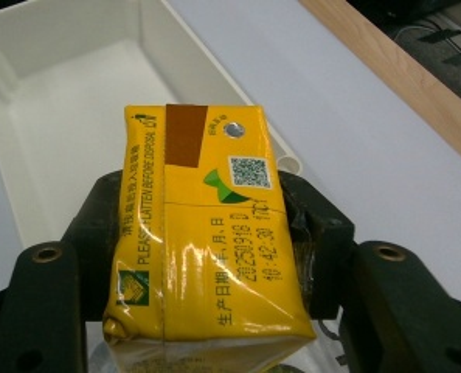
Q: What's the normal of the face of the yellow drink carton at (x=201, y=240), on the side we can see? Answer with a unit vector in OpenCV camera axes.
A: [0.15, -0.50, -0.85]
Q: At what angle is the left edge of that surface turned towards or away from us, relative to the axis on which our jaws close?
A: towards us by 1°
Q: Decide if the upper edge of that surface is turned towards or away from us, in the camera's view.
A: away from us
